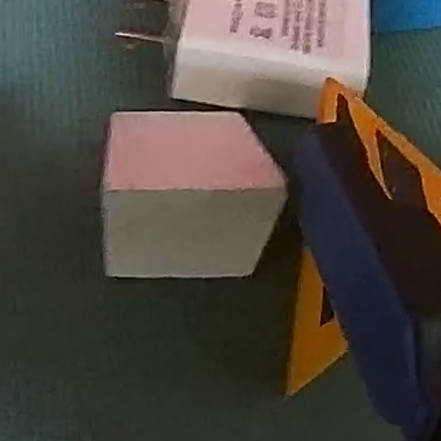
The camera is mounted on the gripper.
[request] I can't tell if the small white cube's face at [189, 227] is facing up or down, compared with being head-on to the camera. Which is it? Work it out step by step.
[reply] Normal (right, down, forward): [0.05, 0.85, -0.53]
Result: down
